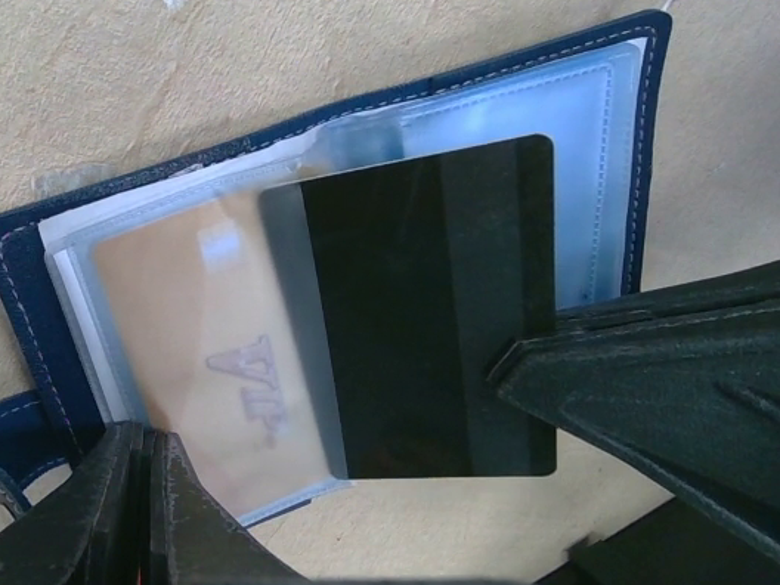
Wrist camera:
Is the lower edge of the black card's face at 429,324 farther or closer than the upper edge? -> Farther.
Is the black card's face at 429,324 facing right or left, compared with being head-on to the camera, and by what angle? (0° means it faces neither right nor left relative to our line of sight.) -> 4 degrees right.
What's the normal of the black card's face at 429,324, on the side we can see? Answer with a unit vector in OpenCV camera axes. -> (0.01, 0.41, -0.91)
